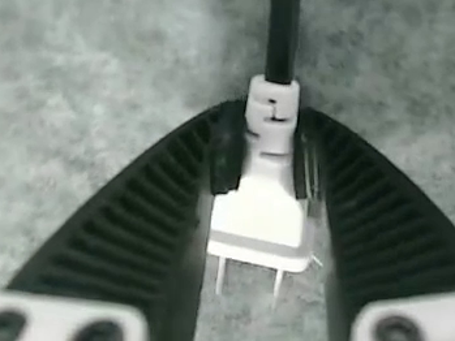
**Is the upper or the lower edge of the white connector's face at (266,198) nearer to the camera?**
upper

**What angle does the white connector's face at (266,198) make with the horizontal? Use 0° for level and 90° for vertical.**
5°

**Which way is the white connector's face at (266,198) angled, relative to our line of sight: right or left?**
left

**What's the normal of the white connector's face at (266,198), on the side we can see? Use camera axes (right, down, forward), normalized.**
(-0.23, 0.58, -0.78)

